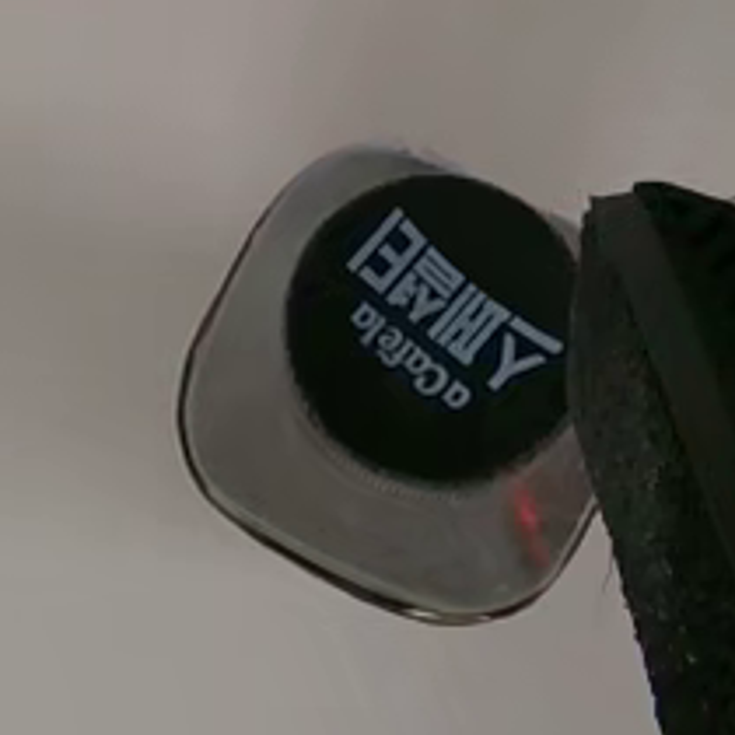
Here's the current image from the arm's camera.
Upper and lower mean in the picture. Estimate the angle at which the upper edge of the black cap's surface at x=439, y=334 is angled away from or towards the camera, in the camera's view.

away from the camera by 6°

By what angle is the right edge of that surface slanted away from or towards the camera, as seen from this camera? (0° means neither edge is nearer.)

away from the camera by 7°

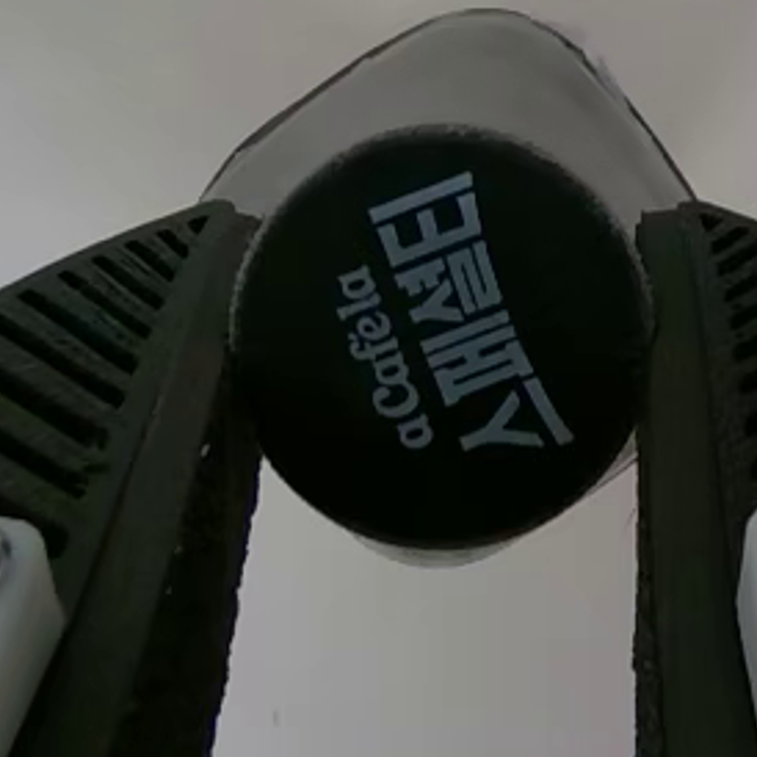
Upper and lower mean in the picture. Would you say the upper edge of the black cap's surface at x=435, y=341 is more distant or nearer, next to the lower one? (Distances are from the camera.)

nearer

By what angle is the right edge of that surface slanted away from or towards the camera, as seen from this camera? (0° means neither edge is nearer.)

towards the camera by 3°

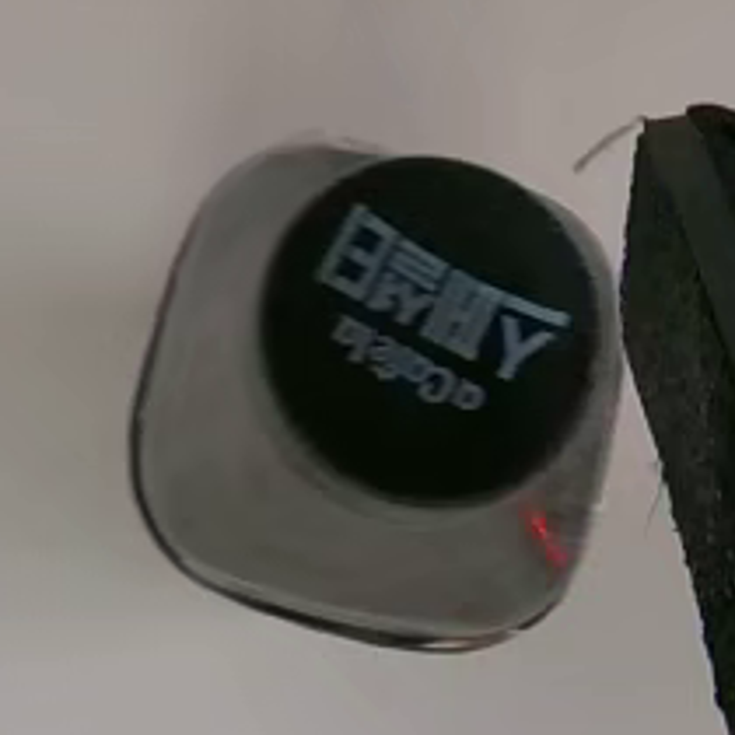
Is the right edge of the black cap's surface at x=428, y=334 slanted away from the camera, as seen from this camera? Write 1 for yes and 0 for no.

1

